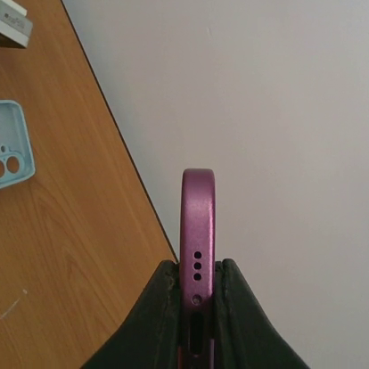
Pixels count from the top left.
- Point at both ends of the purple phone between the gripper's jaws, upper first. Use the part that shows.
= (197,169) and (196,368)
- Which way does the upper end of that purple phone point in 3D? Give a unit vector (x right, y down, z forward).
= [0.01, -0.99, 0.13]
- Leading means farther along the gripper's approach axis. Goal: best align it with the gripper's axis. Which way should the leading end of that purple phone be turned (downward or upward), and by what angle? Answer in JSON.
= {"turn": "down", "degrees": 50}
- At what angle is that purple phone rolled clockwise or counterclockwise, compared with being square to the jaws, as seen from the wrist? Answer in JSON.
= {"direction": "CW", "degrees": 1}
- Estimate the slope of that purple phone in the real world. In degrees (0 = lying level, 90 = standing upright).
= 17°
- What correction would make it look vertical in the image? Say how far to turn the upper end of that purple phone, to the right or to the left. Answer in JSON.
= {"turn": "none", "degrees": 0}
